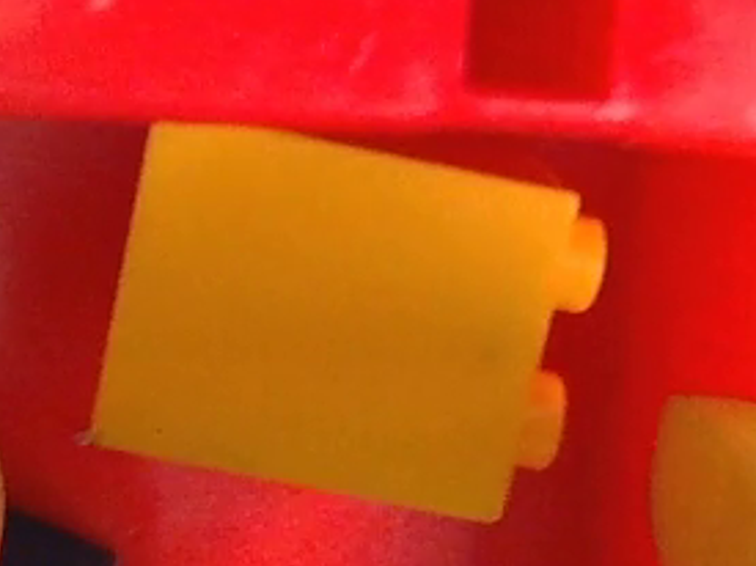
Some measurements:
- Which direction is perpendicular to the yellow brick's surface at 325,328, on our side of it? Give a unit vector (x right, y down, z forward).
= [0.06, 0.31, -0.95]
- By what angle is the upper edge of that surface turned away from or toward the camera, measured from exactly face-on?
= Toward the camera by 20°
